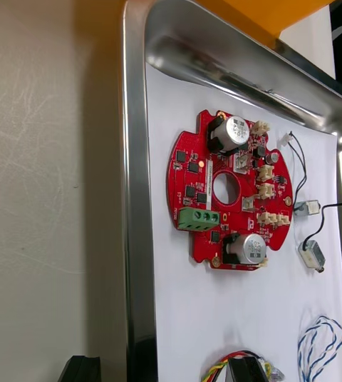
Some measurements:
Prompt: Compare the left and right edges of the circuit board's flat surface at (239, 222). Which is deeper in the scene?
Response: right

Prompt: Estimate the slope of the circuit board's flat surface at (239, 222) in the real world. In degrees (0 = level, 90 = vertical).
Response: 11 deg

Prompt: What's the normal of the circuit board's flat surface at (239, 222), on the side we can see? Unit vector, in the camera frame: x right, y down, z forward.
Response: (0.44, -0.16, -0.88)

